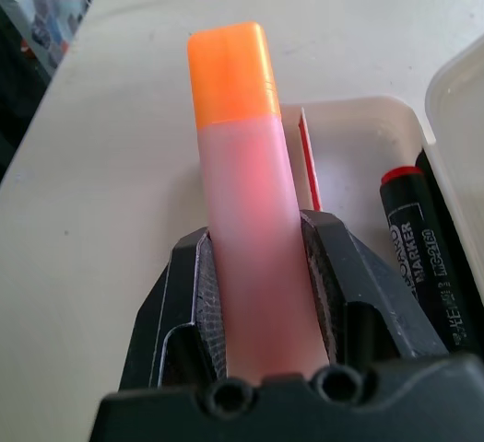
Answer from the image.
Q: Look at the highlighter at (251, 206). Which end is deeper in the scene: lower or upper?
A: upper
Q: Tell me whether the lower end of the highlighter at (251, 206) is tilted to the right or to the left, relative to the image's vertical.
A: right
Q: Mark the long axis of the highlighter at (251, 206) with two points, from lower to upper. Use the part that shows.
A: (276, 381) and (224, 27)
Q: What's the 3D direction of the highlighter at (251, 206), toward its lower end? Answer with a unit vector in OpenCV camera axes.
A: [0.14, 0.97, -0.20]
